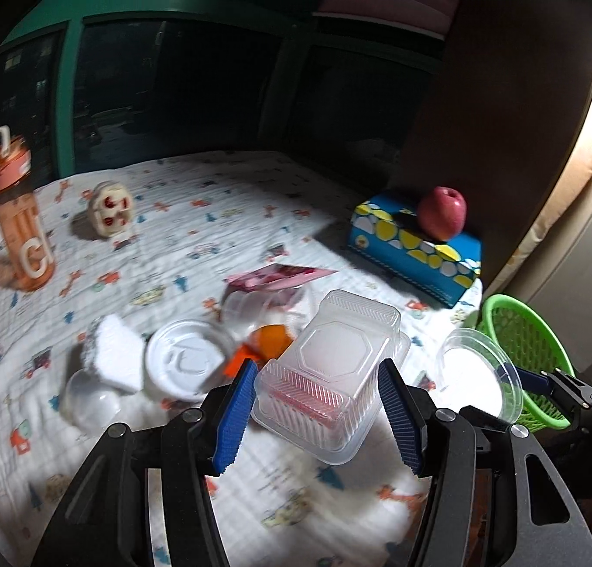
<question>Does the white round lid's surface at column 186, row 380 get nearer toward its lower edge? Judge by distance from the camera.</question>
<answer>Yes.</answer>
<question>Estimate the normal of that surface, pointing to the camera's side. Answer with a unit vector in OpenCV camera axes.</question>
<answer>[0.23, -0.71, -0.67]</answer>
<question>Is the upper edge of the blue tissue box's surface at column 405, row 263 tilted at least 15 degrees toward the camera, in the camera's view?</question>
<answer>Yes.</answer>
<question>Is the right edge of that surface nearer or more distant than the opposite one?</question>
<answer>Nearer.</answer>
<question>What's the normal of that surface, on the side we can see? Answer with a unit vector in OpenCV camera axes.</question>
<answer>[-0.60, 0.55, -0.58]</answer>
